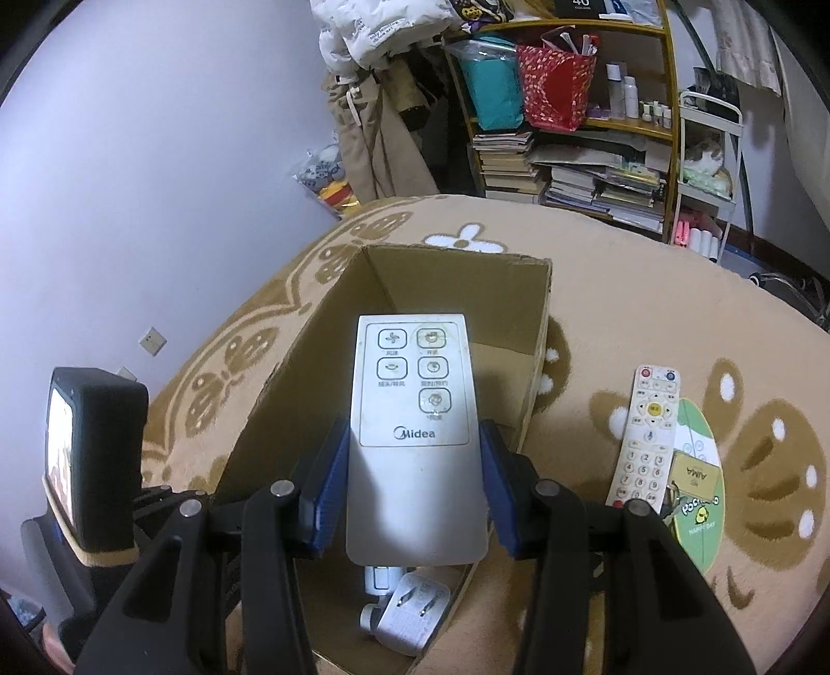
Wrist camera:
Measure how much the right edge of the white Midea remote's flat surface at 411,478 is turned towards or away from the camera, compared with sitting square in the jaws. Towards the camera by 5°
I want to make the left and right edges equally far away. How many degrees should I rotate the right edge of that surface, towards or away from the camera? Turn it away from the camera by 5°
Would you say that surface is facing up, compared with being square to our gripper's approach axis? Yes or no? Yes
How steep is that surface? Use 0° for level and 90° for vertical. 17°
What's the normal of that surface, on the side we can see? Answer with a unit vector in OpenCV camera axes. x=-0.07, y=-0.50, z=-0.87
